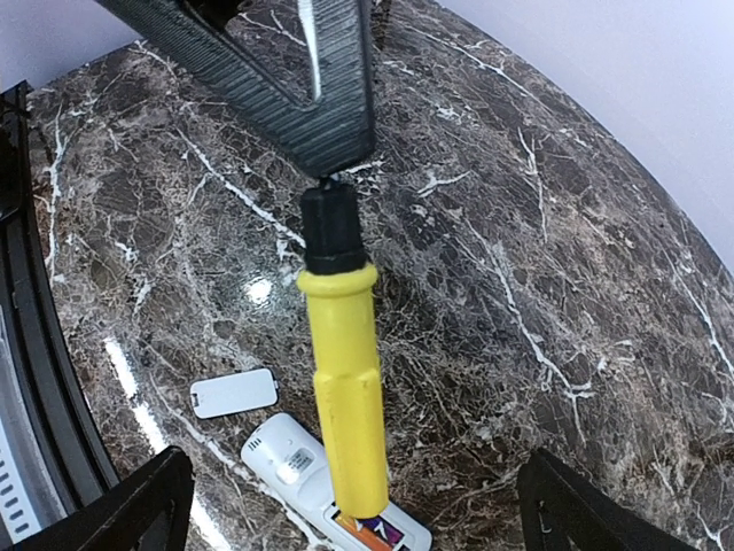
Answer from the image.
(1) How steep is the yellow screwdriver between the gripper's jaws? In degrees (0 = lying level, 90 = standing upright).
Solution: 40°.
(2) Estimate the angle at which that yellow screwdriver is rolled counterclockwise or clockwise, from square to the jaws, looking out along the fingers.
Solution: 4° counterclockwise.
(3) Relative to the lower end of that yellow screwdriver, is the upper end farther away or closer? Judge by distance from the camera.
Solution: Closer.
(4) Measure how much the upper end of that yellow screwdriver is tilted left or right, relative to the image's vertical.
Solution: 6° left.
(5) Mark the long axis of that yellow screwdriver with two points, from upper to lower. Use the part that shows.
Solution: <328, 179> and <363, 518>
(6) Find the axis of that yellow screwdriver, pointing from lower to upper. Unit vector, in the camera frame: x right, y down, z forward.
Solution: [-0.08, -0.97, -0.24]
